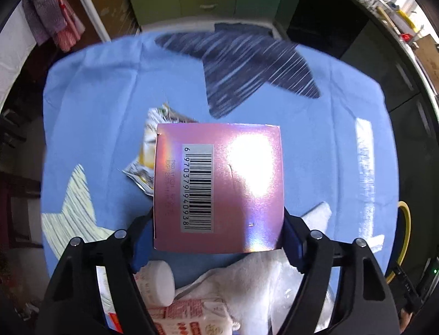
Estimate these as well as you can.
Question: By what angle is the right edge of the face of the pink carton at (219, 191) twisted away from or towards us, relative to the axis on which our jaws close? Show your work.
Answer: Normal (right, down, forward): (0.04, -0.14, -0.99)
Line between the fingertips: (1.00, 0.01, 0.02)
Result: Away by 1 degree

